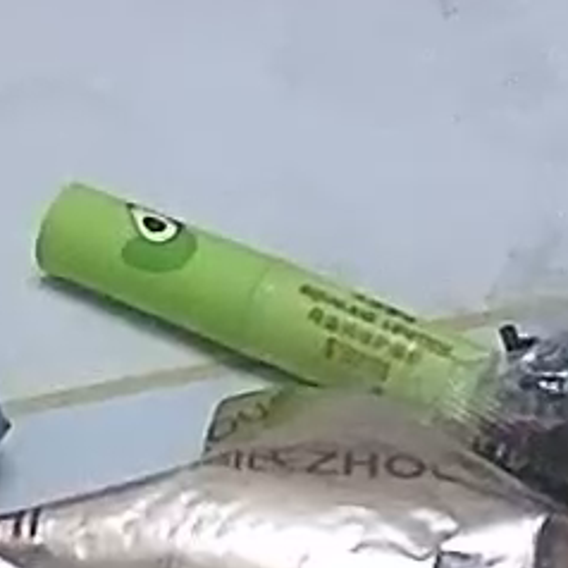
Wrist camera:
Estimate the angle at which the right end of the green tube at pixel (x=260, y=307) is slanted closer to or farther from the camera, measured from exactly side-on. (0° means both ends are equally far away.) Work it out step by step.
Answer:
Ends: right (x=479, y=392); left (x=39, y=226)
Axis, left to right (right, down, forward): (0.90, 0.34, -0.29)
Result: Closer by 18°.
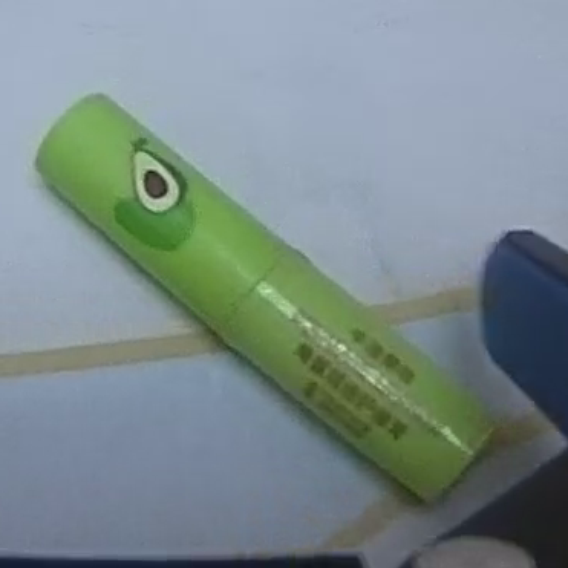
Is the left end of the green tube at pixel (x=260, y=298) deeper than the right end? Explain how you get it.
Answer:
Ends: left (x=58, y=119); right (x=465, y=470)
Axis, right to left (right, down, forward): (-0.75, -0.65, 0.14)
Result: Yes.
